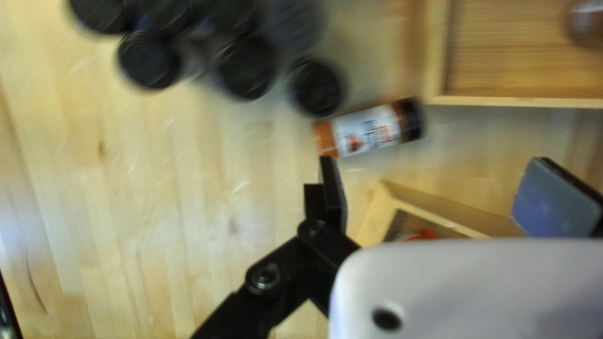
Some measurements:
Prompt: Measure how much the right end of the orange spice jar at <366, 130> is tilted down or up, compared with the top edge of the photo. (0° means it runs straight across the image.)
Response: Up by 15 degrees

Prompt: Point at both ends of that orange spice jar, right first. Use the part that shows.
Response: <421, 115> and <316, 144>

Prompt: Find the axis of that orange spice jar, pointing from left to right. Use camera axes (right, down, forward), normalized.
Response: x=0.96, y=-0.26, z=-0.05

